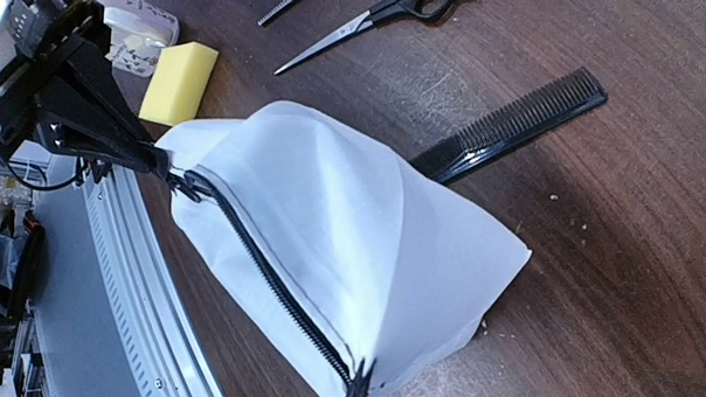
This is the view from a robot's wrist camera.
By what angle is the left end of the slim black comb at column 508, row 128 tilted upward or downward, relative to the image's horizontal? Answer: Down by 29 degrees
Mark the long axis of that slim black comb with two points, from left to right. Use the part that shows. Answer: column 419, row 178 and column 599, row 80
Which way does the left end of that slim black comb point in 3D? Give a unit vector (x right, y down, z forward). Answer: (-0.79, 0.49, 0.38)
